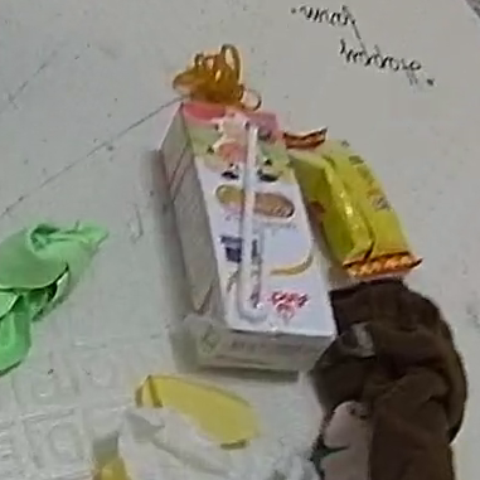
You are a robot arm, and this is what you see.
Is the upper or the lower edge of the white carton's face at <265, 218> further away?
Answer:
the upper edge
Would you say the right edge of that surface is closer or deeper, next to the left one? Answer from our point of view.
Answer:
deeper
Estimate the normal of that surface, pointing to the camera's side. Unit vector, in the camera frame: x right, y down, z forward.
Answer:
[0.36, -0.55, -0.75]
